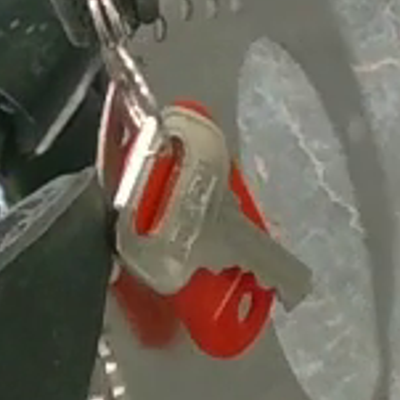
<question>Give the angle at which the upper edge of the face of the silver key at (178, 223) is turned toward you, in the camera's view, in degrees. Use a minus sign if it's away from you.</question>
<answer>35</answer>
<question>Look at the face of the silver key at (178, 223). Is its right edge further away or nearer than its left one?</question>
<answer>further away</answer>
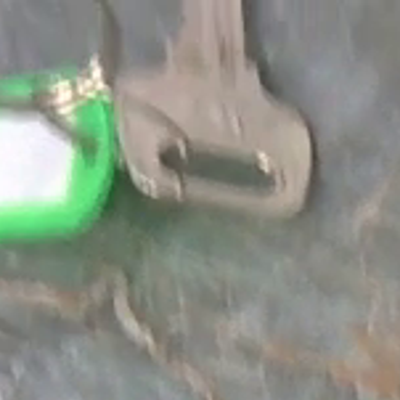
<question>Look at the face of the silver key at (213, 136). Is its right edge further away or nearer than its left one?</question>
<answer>nearer</answer>
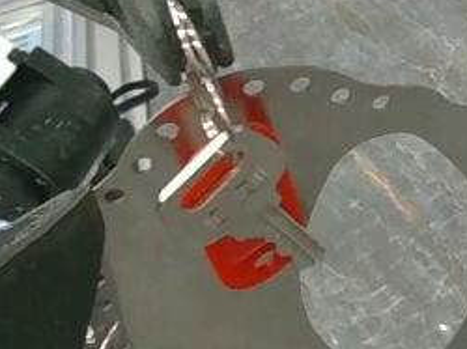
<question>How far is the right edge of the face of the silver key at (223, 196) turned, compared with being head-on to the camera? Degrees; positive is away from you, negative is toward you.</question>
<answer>-7</answer>
